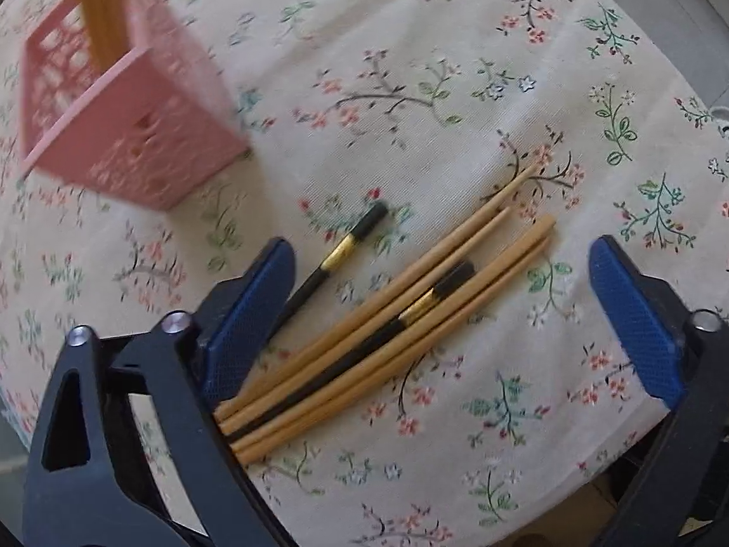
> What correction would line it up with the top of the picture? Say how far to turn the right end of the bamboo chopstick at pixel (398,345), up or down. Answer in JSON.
{"turn": "down", "degrees": 36}
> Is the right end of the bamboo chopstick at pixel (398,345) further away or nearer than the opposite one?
nearer
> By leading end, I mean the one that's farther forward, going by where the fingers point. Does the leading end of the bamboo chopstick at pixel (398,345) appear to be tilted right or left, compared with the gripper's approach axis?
right
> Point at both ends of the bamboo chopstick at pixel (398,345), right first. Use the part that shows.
(553,217) and (232,448)
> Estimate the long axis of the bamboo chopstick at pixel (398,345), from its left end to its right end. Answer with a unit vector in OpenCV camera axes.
(0.78, -0.61, -0.14)
